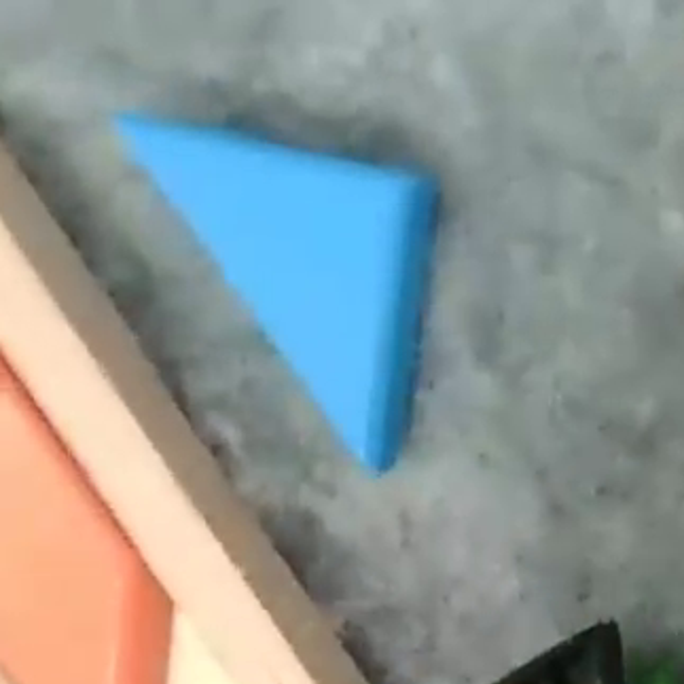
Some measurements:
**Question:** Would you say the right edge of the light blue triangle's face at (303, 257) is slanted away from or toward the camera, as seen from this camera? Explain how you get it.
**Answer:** Normal (right, down, forward): [-0.47, 0.14, -0.87]
Result: Toward the camera.

